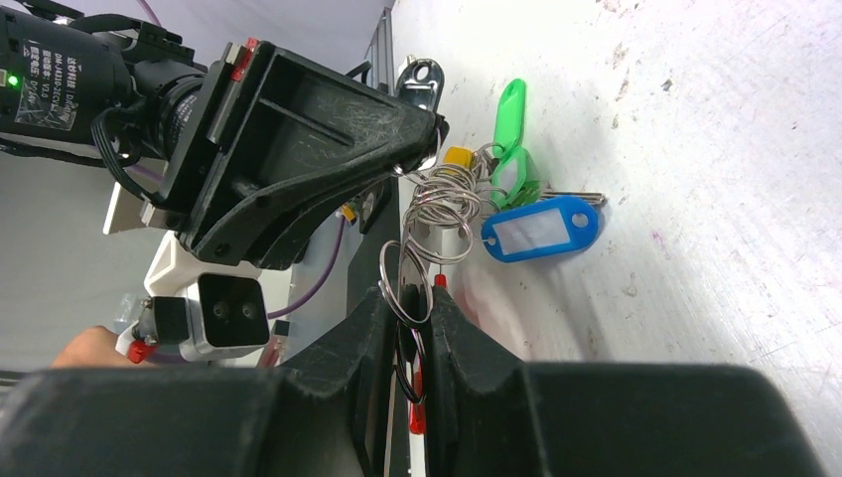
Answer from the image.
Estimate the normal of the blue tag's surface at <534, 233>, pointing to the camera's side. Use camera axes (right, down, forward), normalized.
x=-0.67, y=0.38, z=-0.63
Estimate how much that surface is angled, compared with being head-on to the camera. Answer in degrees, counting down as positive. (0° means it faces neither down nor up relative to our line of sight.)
25
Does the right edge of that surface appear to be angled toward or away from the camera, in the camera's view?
Toward
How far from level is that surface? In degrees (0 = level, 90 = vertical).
41 degrees
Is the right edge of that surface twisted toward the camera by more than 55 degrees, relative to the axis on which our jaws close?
No
